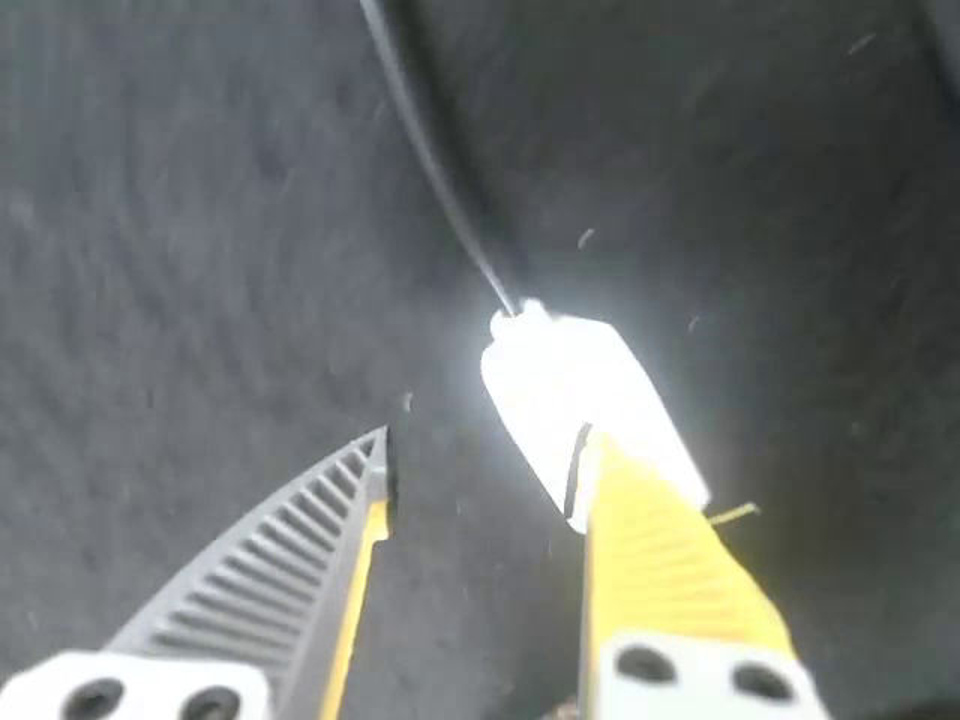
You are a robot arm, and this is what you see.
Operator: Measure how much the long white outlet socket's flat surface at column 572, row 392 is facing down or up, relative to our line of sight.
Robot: Down by 33°
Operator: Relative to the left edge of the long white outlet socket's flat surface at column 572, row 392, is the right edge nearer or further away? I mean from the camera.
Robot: Further away
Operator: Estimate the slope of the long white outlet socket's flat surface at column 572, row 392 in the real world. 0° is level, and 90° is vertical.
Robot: 0°
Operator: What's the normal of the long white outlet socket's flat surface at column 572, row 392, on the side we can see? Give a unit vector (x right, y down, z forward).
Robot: [0.08, 0.49, -0.87]
